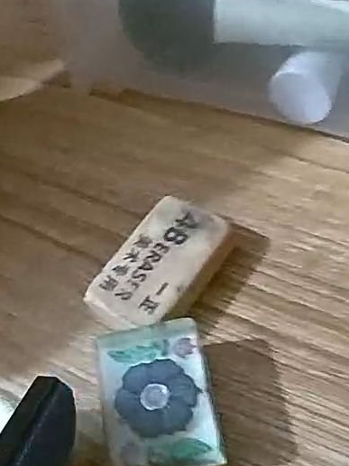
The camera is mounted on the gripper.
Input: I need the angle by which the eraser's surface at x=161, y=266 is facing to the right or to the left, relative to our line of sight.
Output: 11 degrees to the left.
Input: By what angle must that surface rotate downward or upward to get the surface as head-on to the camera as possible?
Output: Turn it 33 degrees downward.
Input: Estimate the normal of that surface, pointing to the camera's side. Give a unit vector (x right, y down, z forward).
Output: [-0.14, -0.58, -0.80]
